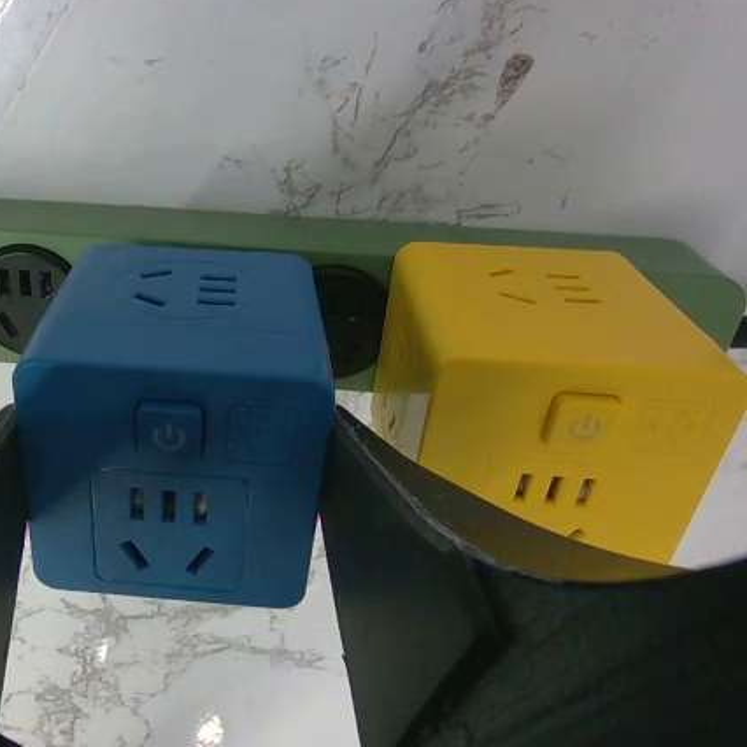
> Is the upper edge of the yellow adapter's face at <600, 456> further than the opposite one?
no
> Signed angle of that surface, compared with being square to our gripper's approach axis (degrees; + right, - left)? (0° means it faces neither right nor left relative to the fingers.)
-8
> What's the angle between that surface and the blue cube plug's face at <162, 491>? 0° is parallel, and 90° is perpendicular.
4 degrees
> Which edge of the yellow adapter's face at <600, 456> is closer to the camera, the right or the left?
the left edge
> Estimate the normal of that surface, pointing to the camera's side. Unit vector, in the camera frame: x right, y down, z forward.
[0.10, 0.53, -0.84]
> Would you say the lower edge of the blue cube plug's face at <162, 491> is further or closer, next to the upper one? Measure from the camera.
further
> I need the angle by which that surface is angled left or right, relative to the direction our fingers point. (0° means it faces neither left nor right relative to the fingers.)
6 degrees left
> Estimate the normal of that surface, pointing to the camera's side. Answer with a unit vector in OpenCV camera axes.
[0.15, 0.48, -0.86]
